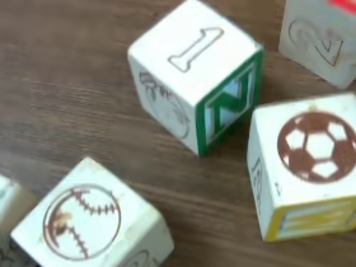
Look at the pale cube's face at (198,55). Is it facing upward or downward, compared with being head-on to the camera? up
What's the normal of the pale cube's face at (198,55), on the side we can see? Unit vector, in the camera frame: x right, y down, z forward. x=-0.12, y=-0.50, z=-0.86
